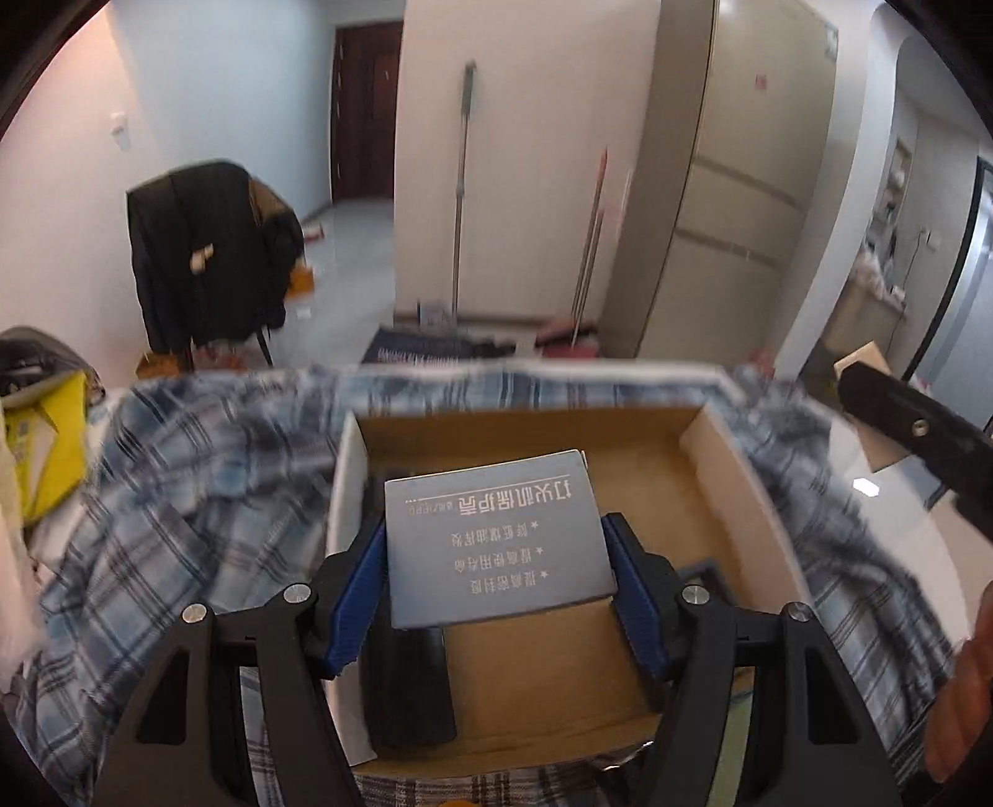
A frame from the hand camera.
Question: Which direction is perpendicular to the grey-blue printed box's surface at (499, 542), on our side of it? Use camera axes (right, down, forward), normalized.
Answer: [-0.04, -0.56, -0.82]

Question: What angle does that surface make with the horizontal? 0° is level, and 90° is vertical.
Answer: 14°

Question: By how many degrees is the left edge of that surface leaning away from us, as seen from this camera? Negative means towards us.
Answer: 2

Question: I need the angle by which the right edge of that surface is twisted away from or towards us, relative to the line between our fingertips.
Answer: 3° towards us

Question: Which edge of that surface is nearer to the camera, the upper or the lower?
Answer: the lower edge

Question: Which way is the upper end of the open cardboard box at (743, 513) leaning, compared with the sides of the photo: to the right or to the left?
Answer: to the left

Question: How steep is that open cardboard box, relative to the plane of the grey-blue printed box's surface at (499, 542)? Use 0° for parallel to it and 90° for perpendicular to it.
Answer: 7°

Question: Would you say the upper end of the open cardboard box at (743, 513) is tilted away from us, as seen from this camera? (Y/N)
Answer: Y

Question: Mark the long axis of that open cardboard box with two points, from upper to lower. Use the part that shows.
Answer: (694, 414) and (782, 616)

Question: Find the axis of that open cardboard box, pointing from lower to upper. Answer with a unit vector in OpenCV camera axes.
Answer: [-0.15, -0.73, 0.66]

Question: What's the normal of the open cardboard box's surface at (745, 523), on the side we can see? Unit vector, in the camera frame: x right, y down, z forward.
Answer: [-0.97, -0.02, -0.23]

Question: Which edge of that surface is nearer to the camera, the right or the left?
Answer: the right edge

